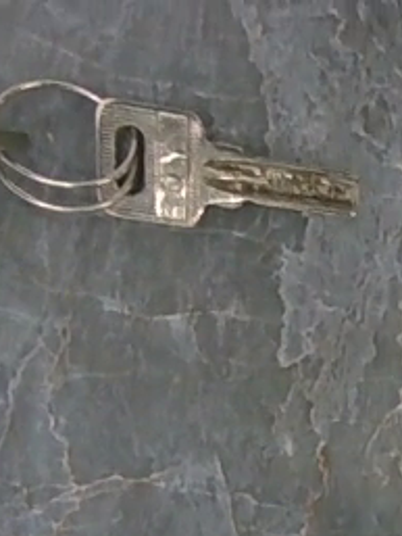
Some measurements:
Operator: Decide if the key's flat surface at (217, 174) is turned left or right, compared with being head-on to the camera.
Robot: Left.
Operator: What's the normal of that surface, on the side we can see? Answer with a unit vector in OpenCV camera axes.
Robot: (-0.17, 0.03, -0.99)
